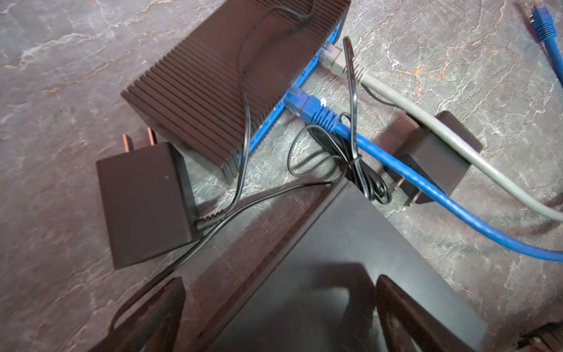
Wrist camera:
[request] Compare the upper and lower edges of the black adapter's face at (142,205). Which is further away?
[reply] upper
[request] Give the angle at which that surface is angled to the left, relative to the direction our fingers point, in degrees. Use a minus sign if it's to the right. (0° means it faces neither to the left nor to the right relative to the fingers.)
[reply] -9
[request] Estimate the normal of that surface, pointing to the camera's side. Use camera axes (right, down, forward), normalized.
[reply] x=0.14, y=-0.25, z=-0.96
